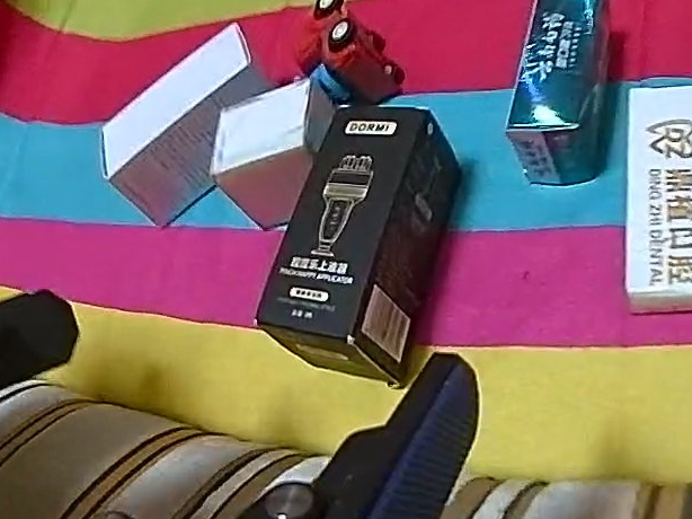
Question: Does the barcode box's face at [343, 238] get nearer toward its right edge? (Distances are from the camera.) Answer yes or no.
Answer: yes

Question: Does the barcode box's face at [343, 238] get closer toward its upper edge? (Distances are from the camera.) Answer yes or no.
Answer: no

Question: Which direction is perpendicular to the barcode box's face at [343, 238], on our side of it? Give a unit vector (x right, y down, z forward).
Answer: x=-0.45, y=-0.45, z=-0.77

